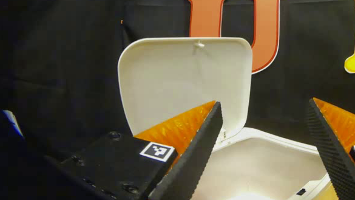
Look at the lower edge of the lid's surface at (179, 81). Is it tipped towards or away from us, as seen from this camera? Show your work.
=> Normal (right, down, forward): x=0.50, y=0.42, z=-0.76
Result: Away from us
